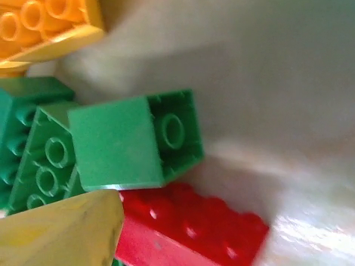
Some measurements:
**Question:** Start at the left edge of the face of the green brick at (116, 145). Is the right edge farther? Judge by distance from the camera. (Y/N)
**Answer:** N

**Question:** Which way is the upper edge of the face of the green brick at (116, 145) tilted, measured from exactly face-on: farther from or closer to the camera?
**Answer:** Closer.

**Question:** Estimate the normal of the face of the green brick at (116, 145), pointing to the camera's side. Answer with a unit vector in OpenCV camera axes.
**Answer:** [-0.54, 0.21, -0.82]

